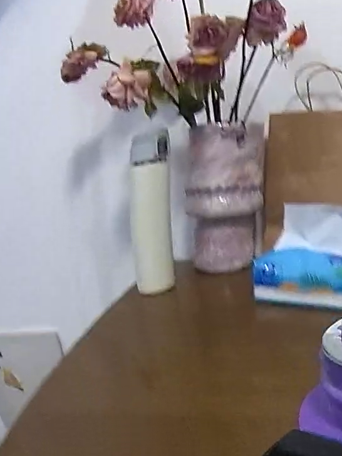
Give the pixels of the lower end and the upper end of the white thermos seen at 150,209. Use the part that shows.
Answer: 159,293 and 151,125
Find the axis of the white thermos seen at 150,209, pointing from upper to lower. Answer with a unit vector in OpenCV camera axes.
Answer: (0.12, 0.98, 0.19)
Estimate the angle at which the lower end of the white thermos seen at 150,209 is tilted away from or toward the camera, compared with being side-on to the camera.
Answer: away from the camera by 8°
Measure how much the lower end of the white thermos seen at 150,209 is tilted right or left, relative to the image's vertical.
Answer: right by 3°
